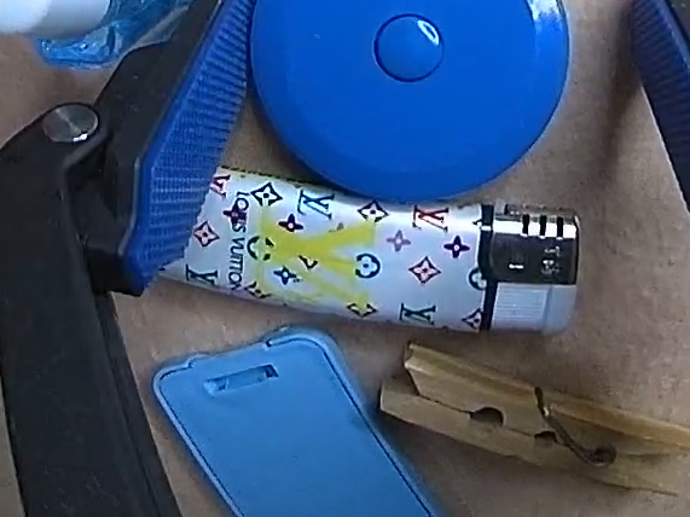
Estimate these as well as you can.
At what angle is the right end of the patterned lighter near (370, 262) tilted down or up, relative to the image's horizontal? 9° down
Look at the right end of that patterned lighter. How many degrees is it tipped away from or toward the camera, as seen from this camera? 1° toward
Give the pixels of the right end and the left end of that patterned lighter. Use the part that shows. (578, 281) and (167, 218)
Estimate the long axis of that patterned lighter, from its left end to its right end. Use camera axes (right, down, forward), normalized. [0.99, 0.16, -0.05]
